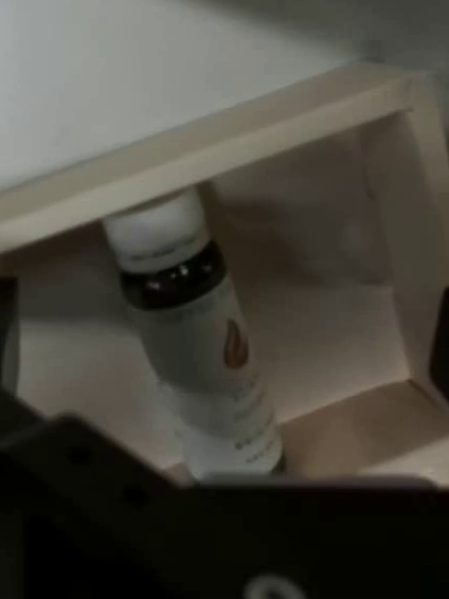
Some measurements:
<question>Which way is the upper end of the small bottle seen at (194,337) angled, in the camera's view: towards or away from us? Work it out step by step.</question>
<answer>Ends: upper (147,202); lower (245,480)
Axis, lower to upper (right, down, forward): [-0.28, -0.86, -0.43]
Result: Towards us</answer>
